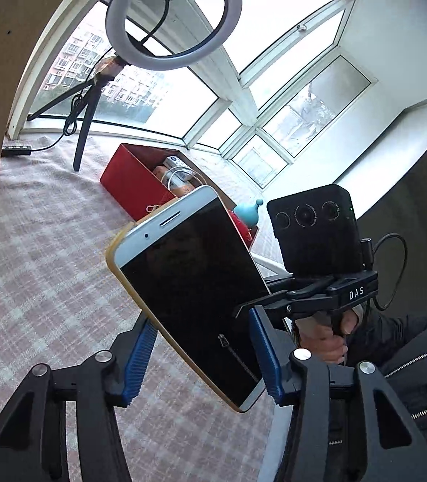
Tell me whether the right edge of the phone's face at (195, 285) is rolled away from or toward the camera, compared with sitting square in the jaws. away
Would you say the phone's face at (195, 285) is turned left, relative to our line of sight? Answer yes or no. no
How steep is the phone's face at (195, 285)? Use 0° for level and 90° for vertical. 38 degrees
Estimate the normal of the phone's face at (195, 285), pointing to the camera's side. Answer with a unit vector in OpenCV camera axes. [0.61, -0.11, -0.79]
